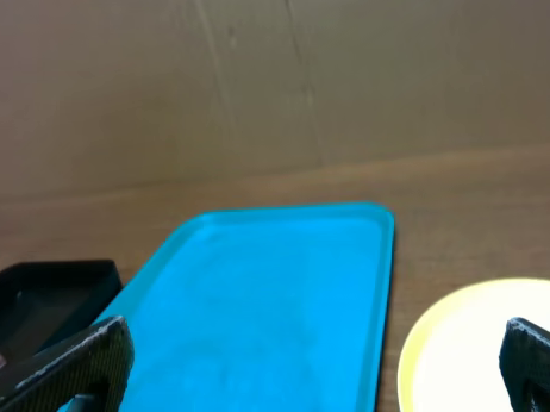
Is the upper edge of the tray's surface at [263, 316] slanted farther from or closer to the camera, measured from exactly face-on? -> Farther
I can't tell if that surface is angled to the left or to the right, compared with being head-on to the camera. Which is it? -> Left
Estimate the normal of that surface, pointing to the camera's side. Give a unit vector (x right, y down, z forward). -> (-0.26, -0.85, -0.47)
